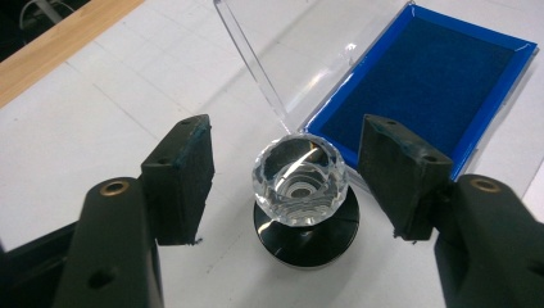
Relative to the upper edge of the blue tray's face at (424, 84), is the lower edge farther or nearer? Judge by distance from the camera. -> Nearer
